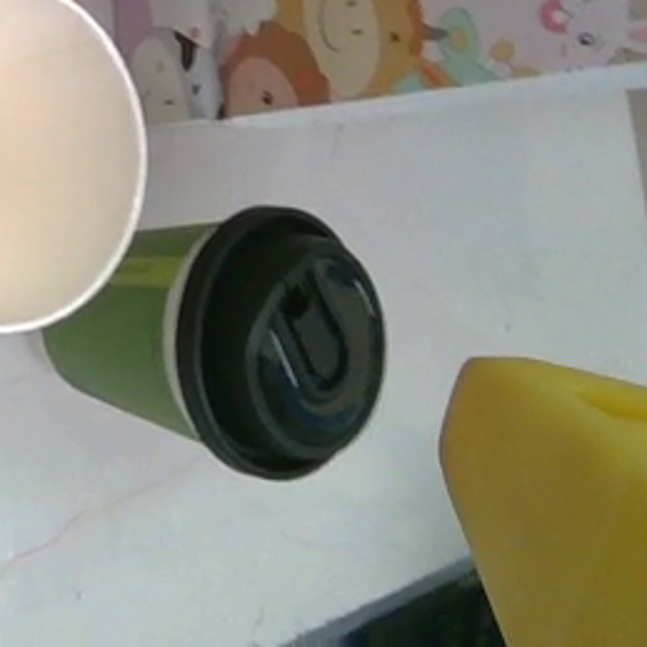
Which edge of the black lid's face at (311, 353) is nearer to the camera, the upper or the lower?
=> upper
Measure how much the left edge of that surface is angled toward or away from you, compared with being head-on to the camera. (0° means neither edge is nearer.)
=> 50 deg toward
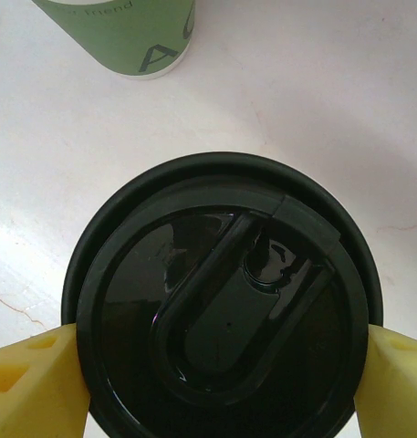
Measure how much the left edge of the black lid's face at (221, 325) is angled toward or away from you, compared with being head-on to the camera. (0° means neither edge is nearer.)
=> 0 deg
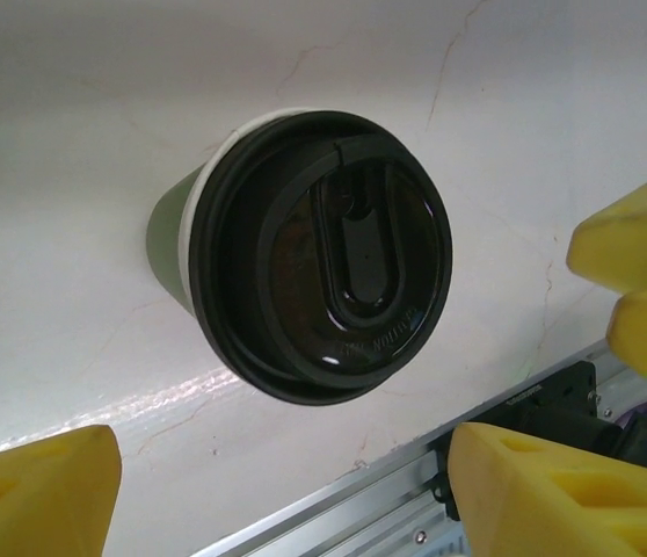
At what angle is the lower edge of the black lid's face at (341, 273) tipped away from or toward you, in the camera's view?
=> 6 deg away
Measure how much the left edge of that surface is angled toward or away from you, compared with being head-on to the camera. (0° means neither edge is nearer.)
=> 38 deg toward
